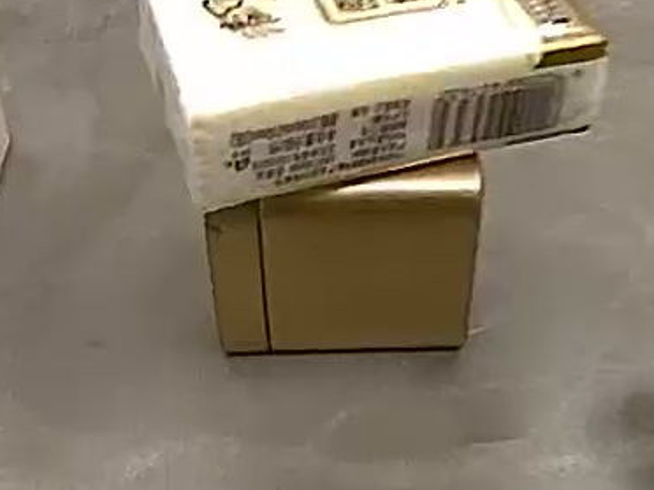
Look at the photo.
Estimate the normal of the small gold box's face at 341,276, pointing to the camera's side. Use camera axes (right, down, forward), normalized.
[0.05, 0.70, -0.71]
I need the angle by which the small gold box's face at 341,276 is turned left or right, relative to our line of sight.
right by 5 deg
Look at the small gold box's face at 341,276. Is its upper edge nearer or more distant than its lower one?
nearer
